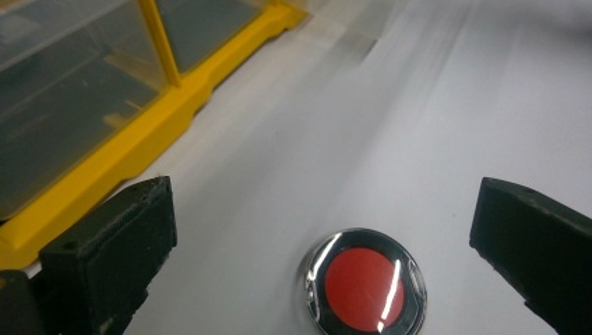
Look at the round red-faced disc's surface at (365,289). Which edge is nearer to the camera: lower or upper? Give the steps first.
Normal (right, down, forward): (0.05, -0.54, -0.84)
Result: lower
